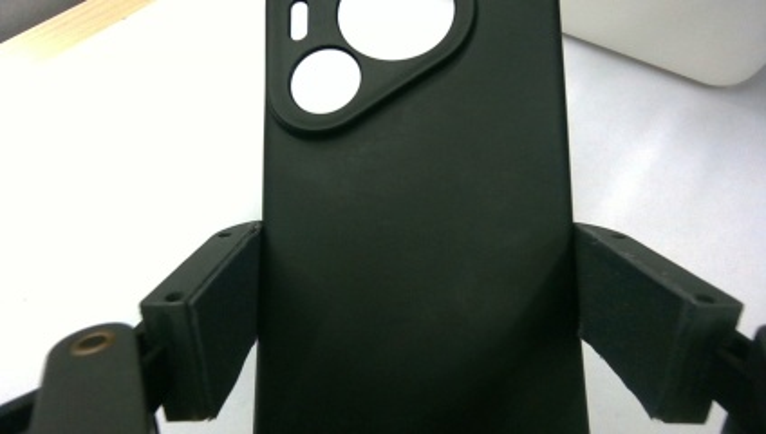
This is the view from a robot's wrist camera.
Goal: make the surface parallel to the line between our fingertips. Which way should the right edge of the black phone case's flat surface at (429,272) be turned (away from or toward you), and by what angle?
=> Turn it 4 degrees away from me.
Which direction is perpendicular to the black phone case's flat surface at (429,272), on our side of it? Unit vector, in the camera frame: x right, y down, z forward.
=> [-0.08, -0.05, -1.00]
